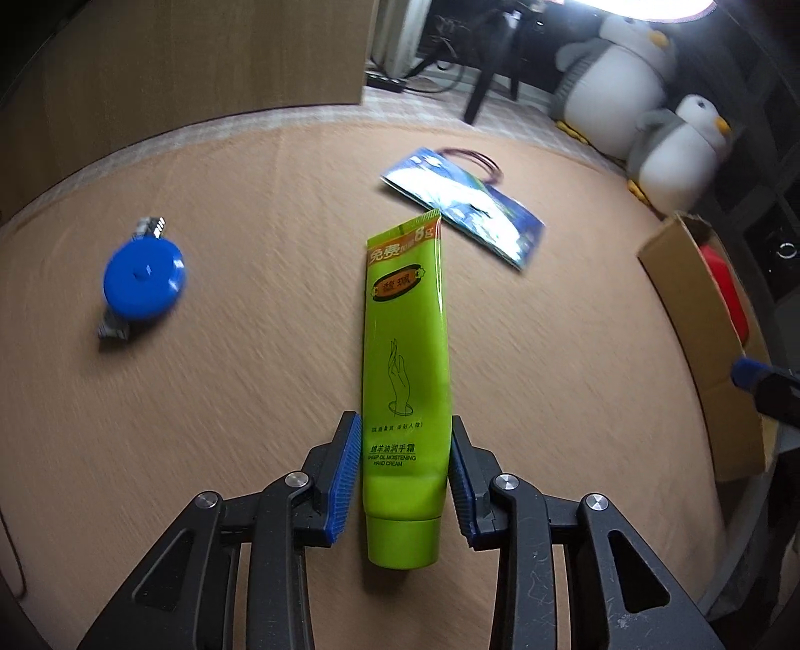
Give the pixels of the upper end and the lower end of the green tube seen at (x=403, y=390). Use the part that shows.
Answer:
(x=403, y=208) and (x=402, y=569)
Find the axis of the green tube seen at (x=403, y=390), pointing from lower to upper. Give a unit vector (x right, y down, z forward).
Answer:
(0.01, -0.91, 0.42)
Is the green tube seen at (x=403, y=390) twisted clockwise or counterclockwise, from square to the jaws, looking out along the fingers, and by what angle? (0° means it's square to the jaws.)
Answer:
0°
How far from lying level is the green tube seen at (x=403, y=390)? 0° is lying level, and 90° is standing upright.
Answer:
1°
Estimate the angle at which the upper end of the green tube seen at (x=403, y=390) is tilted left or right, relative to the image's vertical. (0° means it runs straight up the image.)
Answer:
0°
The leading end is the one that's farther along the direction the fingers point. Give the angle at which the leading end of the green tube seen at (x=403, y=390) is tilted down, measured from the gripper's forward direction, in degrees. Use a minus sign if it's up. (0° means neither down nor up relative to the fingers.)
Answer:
-53
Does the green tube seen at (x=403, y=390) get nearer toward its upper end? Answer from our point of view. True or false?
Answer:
false
